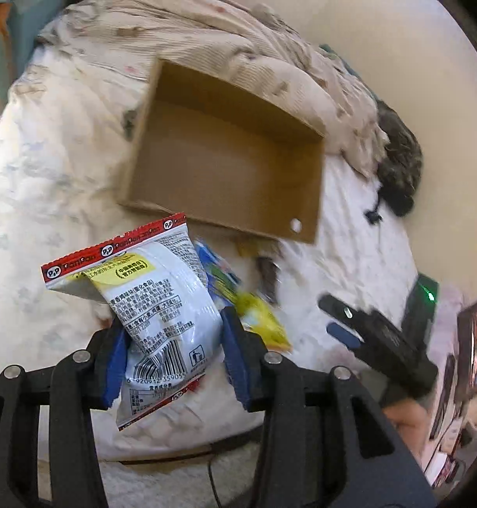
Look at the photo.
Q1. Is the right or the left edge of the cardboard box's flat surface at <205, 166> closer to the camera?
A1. left

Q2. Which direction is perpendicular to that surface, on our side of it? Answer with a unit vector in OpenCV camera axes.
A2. x=0.53, y=0.12, z=-0.84

